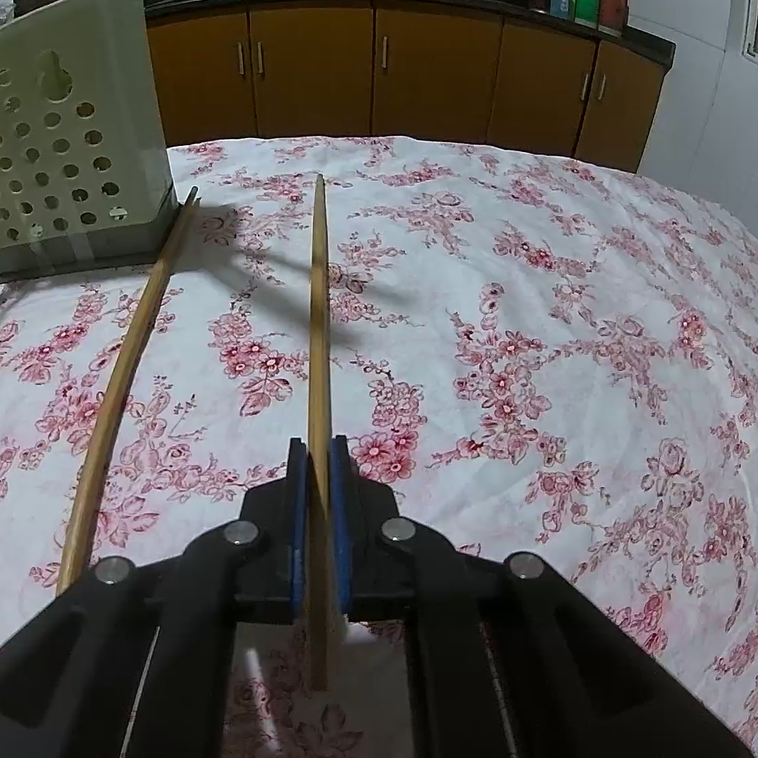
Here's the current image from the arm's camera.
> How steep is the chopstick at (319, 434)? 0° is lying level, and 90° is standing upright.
1°
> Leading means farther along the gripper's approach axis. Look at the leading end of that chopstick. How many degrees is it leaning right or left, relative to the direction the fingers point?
0°
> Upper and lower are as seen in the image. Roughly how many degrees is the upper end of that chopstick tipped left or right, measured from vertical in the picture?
0°
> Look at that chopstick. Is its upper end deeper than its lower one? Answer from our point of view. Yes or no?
yes
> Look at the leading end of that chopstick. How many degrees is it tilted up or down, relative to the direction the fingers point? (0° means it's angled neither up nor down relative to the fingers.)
up by 34°
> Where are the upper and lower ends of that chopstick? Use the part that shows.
(318, 174) and (320, 690)
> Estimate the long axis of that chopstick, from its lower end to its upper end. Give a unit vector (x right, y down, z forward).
x=-0.09, y=-0.80, z=0.60
